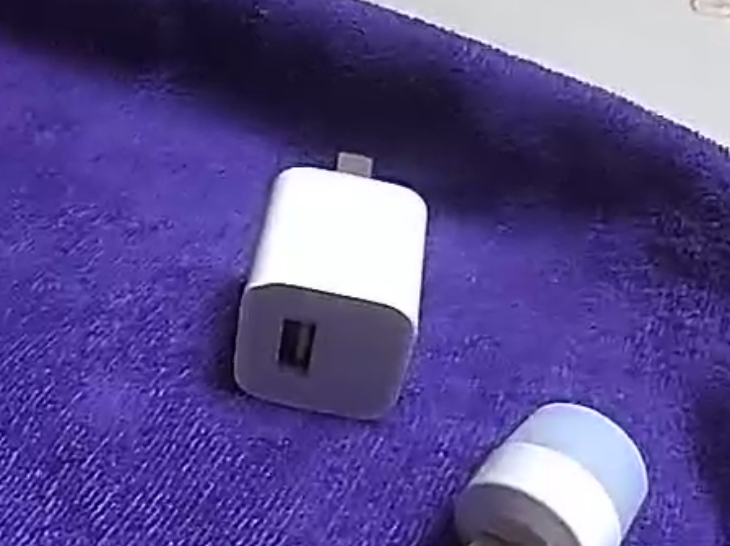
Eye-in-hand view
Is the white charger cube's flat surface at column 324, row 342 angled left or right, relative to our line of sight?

left

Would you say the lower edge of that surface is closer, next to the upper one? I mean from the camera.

no

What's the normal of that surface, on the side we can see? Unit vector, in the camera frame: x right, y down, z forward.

x=-0.12, y=0.61, z=-0.78

